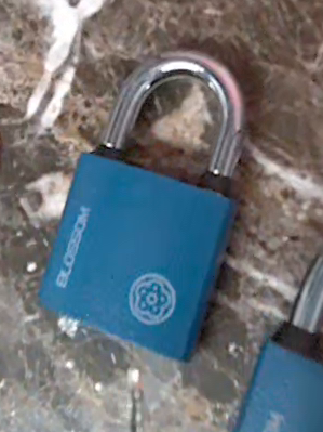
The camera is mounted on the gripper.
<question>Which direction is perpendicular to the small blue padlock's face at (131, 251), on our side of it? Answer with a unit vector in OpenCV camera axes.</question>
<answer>x=-0.24, y=-0.09, z=-0.97</answer>
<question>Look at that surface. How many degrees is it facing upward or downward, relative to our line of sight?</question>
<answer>3 deg upward</answer>
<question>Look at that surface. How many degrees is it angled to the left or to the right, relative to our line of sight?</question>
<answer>16 deg to the left</answer>
